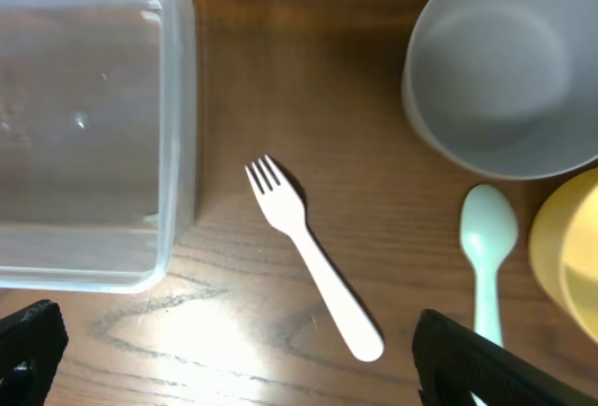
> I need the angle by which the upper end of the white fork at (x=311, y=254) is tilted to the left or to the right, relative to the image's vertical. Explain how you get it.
Ends: upper (x=254, y=161); lower (x=374, y=360)
Result: 31 degrees to the left
